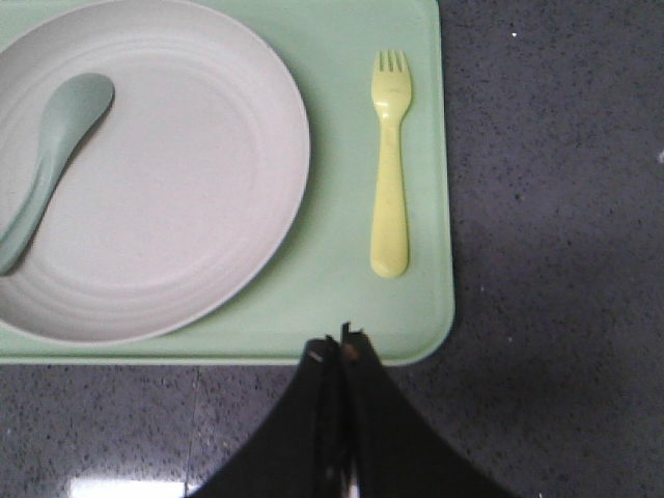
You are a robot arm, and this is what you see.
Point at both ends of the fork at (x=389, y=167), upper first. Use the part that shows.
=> (x=389, y=50) and (x=390, y=277)
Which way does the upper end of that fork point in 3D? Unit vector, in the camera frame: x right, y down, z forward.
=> (0.03, -0.96, 0.29)
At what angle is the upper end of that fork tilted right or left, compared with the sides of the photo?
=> 0 deg.
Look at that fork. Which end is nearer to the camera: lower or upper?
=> The lower end.
